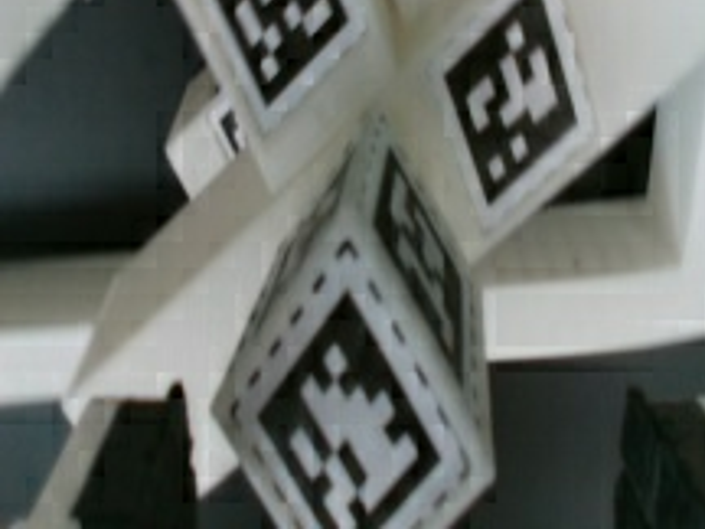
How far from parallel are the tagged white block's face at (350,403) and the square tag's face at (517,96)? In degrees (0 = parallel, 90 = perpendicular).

13 degrees

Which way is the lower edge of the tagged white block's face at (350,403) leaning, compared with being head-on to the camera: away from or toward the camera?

away

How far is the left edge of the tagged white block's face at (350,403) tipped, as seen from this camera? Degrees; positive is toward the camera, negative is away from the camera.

-12

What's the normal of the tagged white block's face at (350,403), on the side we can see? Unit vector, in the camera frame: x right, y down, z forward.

(-0.18, 0.43, -0.88)

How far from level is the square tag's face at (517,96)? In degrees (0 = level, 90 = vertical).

1 degree

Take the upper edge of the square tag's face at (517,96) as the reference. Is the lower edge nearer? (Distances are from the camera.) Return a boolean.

false

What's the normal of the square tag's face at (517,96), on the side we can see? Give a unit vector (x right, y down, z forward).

(-0.02, 0.57, -0.82)

